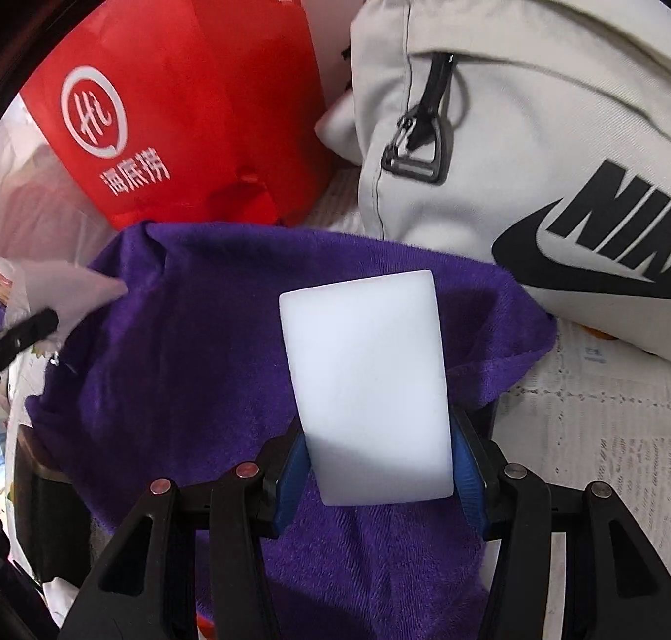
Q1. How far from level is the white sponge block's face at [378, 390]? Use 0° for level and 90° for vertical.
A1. 25 deg

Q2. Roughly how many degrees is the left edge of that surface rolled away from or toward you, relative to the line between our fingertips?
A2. Away by 5 deg

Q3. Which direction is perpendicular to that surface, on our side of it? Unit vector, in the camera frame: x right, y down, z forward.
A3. x=-0.23, y=-0.04, z=-0.97

